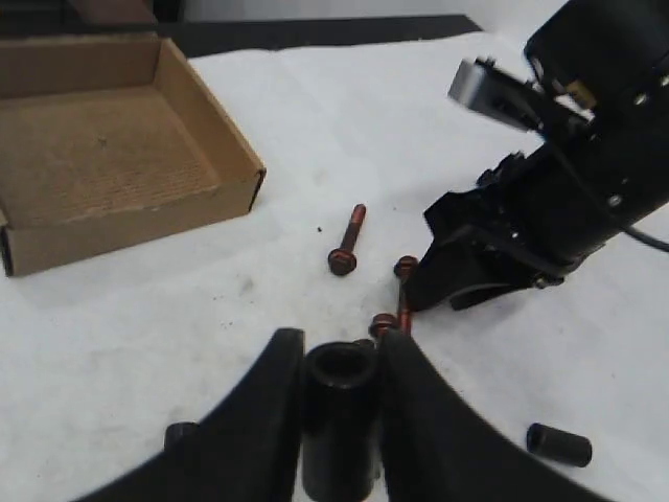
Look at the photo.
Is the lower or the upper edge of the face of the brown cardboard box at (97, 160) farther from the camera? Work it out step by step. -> Normal (right, down, forward): x=0.31, y=-0.63, z=-0.72
Result: the upper edge
